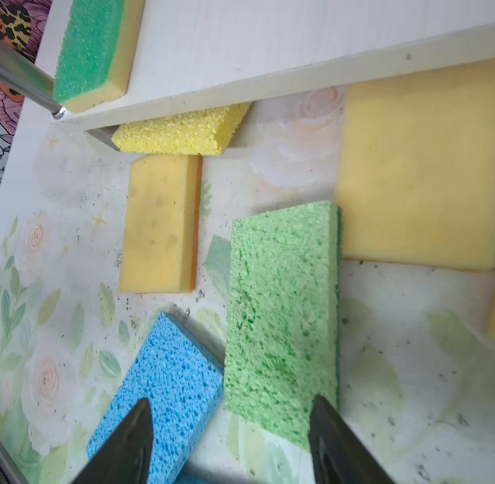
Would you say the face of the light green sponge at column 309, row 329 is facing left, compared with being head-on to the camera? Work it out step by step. Normal (right, down, forward): [-0.68, -0.14, -0.72]
Result: yep
